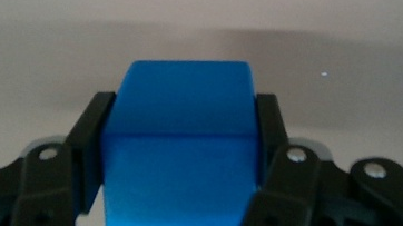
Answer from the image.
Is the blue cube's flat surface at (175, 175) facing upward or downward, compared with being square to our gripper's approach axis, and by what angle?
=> 3° down
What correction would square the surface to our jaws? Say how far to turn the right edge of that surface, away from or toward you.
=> turn it 1° away from me
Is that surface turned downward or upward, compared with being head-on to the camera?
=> down
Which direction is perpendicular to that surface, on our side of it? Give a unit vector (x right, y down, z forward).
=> [-0.04, 0.49, -0.87]
